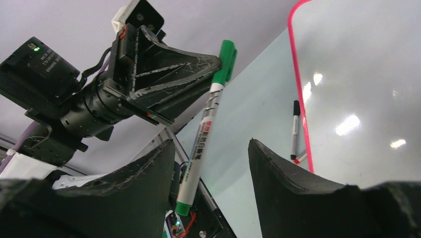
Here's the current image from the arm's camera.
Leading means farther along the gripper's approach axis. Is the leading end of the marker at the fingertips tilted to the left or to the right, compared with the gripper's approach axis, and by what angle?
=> Right by 17 degrees
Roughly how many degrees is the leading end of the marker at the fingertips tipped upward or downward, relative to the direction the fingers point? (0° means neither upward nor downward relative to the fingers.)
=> Up by 20 degrees
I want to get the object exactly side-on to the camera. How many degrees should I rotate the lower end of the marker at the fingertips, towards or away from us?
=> Turn it away from us by 19 degrees
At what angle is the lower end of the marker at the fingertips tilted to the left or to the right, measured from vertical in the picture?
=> Left by 17 degrees
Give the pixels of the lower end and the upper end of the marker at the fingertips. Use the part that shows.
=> (179, 214) and (232, 41)
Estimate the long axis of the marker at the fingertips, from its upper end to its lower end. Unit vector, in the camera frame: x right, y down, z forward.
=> [-0.28, 0.91, -0.31]
